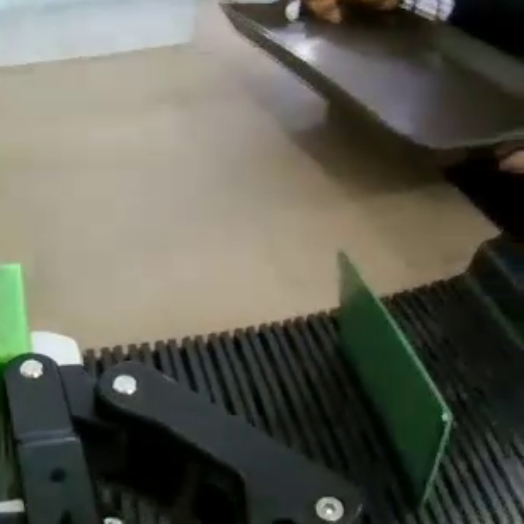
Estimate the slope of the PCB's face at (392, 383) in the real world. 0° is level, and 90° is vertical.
78°.
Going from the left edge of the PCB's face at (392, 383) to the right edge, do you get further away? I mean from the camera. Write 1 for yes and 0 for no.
0
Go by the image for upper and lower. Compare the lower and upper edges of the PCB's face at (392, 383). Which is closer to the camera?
The upper edge.
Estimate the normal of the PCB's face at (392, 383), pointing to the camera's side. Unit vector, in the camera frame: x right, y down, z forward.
[-0.93, 0.32, -0.16]
